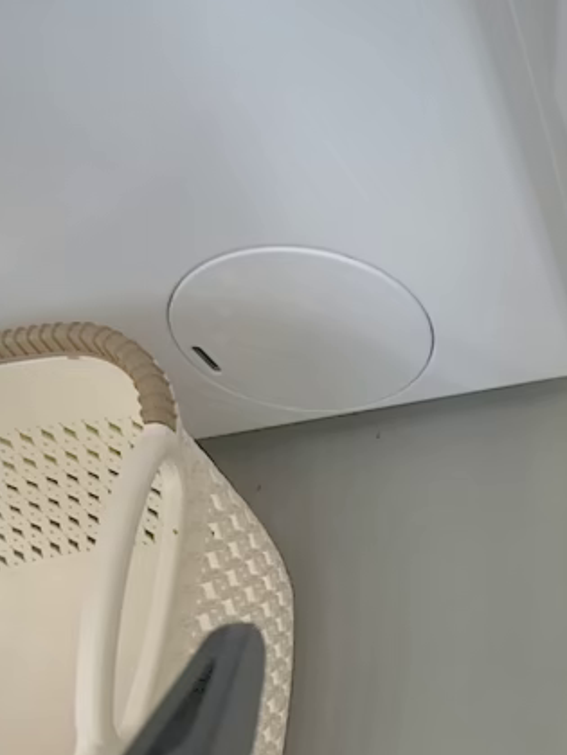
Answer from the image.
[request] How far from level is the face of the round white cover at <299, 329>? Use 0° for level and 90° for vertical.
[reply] 90°
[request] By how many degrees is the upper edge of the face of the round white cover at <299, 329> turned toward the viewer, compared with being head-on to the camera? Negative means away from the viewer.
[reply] 53
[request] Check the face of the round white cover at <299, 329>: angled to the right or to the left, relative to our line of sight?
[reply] to the left
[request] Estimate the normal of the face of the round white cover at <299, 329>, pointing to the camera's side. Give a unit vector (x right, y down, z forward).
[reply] x=-0.10, y=0.82, z=-0.56
